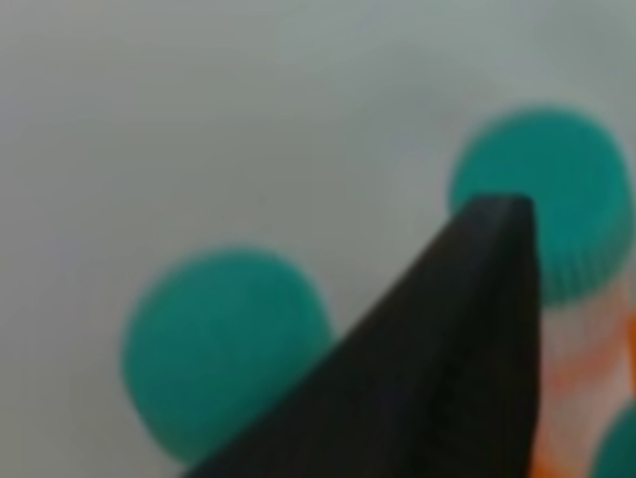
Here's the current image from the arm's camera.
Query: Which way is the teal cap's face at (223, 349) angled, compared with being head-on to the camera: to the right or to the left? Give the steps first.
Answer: Normal (right, down, forward): (-0.20, -0.51, -0.83)
Result: left
